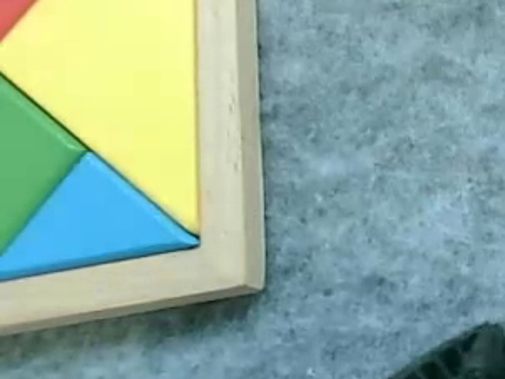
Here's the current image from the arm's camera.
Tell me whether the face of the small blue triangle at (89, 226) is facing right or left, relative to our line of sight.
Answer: left
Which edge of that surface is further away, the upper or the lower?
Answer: upper
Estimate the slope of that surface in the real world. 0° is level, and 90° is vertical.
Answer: 1°
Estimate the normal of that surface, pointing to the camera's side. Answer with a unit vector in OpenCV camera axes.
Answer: x=-0.48, y=-0.23, z=-0.84
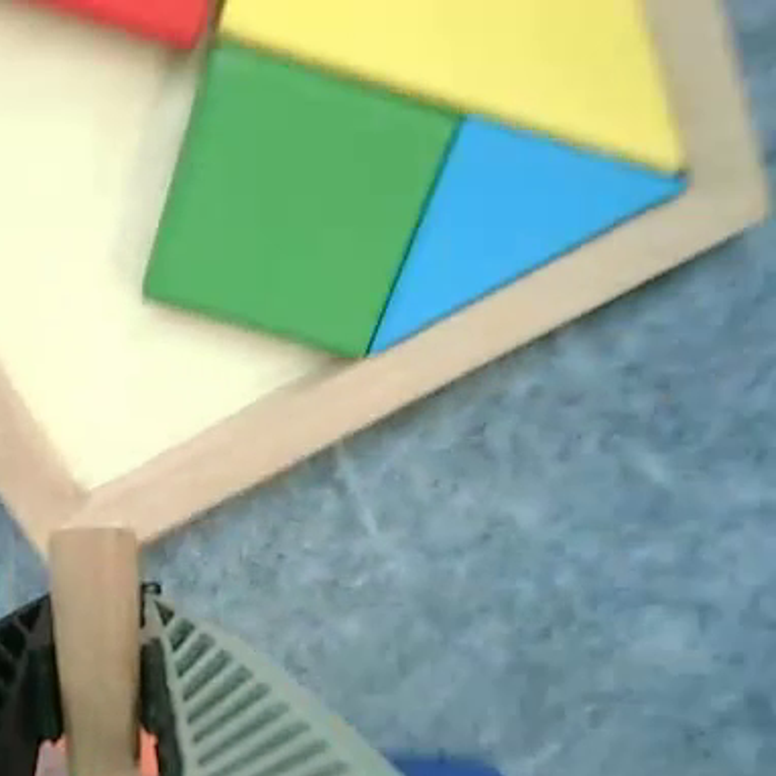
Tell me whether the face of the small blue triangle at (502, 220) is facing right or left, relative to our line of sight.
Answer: right
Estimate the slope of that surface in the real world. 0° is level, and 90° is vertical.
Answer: 1°
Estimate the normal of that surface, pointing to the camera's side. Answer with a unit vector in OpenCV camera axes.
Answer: x=0.23, y=0.32, z=-0.92
